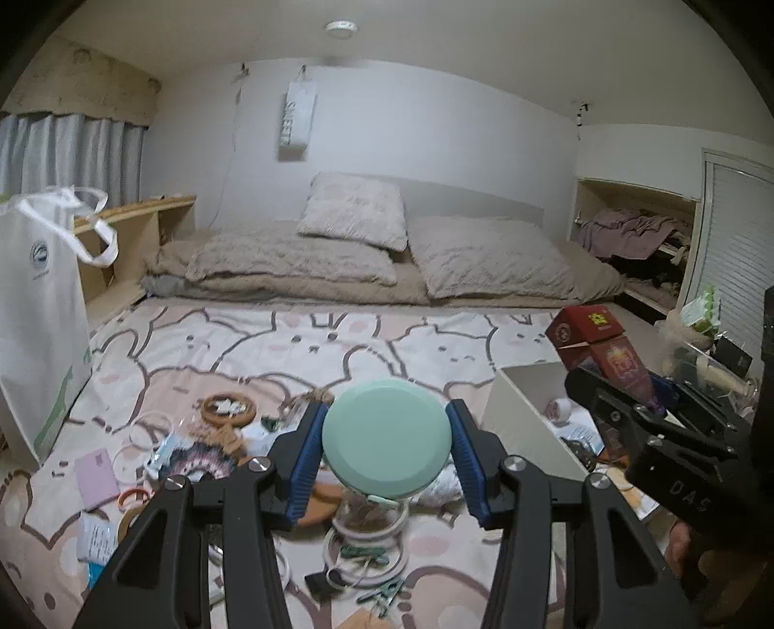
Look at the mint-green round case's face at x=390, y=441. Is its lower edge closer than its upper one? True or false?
true
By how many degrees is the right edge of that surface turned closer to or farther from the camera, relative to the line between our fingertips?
0°
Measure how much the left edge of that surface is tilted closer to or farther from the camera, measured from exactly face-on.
2° closer
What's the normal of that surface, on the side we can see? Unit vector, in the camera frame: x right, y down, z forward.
(0.02, -0.58, -0.81)
